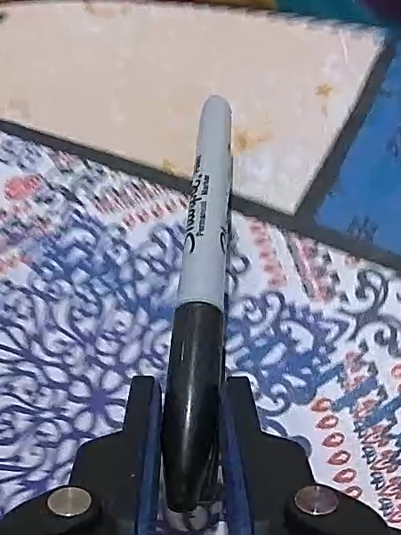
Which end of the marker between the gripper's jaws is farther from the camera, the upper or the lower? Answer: the upper end
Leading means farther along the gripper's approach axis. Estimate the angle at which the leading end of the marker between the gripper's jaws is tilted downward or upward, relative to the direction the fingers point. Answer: upward by 38°
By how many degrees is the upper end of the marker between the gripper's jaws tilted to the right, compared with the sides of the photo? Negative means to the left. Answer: 6
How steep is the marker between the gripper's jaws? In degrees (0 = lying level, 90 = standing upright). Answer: 6°
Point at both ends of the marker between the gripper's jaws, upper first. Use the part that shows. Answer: <220, 96> and <179, 510>
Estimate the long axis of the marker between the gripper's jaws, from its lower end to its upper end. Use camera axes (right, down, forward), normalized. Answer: [0.08, -0.80, 0.59]
